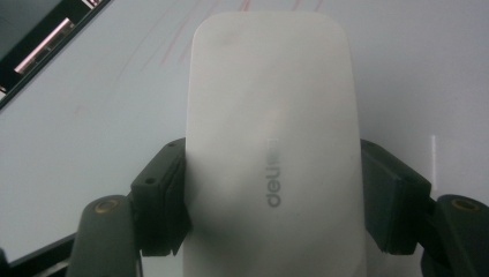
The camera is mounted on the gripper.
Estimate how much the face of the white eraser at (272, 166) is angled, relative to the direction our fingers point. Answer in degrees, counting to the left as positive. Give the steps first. Normal (right, down, forward): (-0.02, -0.16, -0.99)
Fingers: (0.00, -0.30, 0.95)
Result: 1
